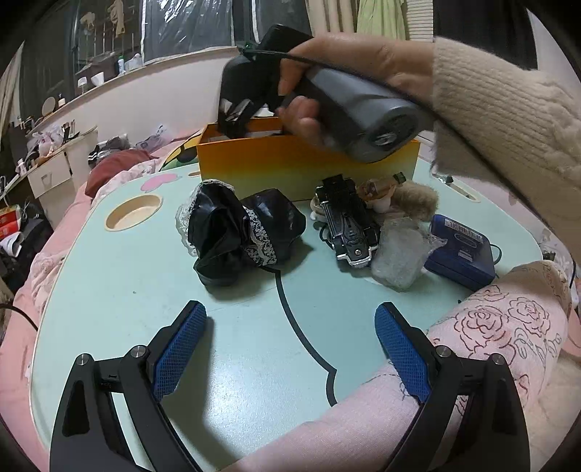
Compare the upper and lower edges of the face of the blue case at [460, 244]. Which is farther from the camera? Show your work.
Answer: Normal (right, down, forward): (-0.05, -0.75, -0.65)
Result: upper
